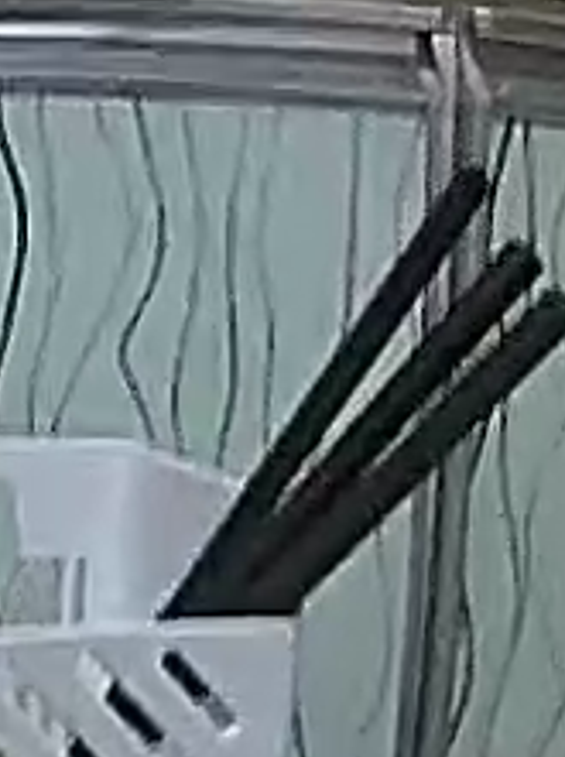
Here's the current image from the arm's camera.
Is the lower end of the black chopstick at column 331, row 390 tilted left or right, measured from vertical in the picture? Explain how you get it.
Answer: Ends: lower column 177, row 619; upper column 483, row 162
Result: Left
